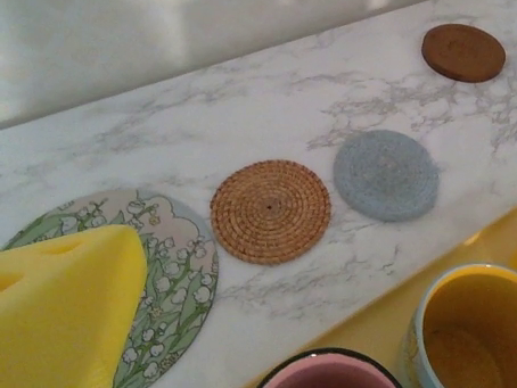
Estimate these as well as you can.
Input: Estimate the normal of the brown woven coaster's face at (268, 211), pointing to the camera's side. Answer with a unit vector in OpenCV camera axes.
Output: (-0.09, -0.55, -0.83)
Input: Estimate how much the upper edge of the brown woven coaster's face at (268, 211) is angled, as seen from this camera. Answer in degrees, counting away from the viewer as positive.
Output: 31
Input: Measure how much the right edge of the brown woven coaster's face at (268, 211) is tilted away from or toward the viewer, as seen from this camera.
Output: toward the viewer by 5 degrees
